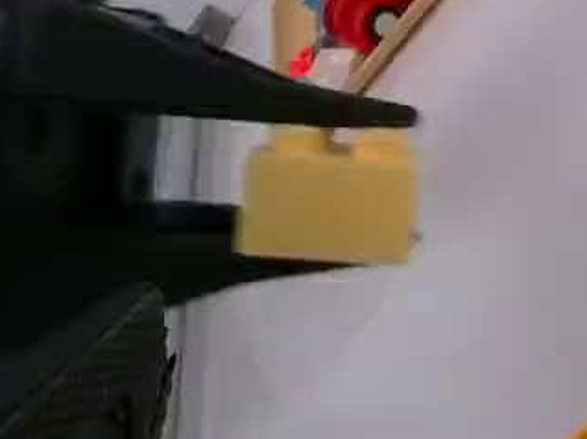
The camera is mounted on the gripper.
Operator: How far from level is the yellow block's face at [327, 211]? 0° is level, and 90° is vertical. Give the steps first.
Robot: Normal (right, down, forward): [-0.06, 0.19, -0.98]
Up: [-0.84, -0.34, -0.42]
Result: 66°
